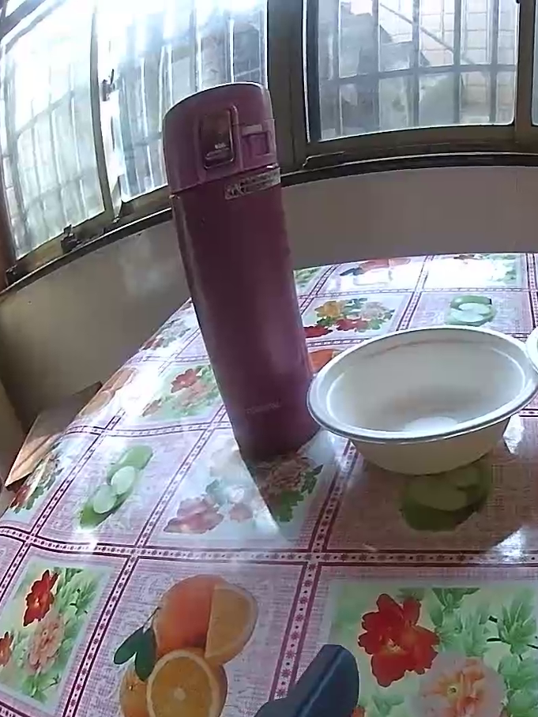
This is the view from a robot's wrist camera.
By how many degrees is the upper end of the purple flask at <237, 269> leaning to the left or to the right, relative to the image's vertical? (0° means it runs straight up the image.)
To the left by 9 degrees.
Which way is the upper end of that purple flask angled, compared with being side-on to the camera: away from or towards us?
Towards us.
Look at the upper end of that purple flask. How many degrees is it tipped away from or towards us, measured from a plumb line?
Towards us by 2 degrees.
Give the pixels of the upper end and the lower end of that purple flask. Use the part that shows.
<222, 85> and <279, 455>
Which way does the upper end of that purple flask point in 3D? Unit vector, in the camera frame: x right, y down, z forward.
x=-0.22, y=-0.88, z=-0.42
